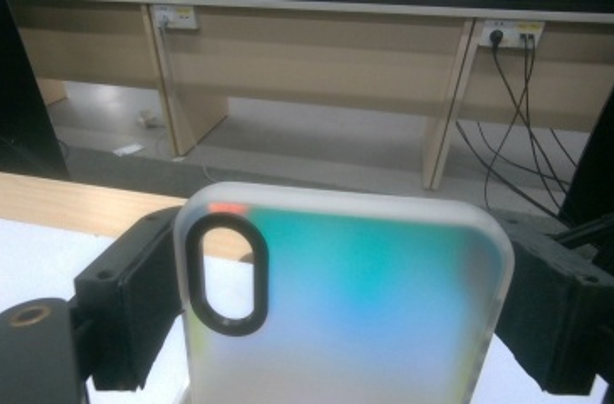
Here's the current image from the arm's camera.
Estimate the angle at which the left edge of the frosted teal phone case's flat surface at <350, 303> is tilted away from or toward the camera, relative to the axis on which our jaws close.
5 degrees away
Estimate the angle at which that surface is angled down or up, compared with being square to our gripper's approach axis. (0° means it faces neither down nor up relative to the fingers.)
3 degrees down
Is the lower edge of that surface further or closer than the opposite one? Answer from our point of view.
further
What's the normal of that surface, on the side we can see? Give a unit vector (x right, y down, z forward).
[-0.05, 0.35, -0.93]
